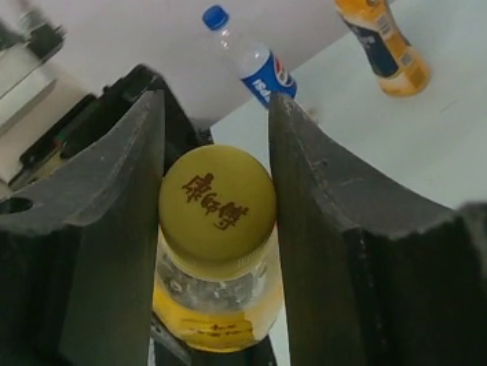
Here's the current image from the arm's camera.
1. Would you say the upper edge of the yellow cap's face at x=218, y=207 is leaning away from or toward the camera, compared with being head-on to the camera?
Away.
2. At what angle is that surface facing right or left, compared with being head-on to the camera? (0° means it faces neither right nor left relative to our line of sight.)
Left by 2 deg.
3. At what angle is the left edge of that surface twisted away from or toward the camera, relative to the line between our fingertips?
Away by 1 deg.
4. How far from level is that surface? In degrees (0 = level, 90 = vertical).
37 deg.
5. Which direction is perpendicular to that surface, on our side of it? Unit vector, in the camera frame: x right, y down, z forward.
x=0.00, y=-0.33, z=-0.95
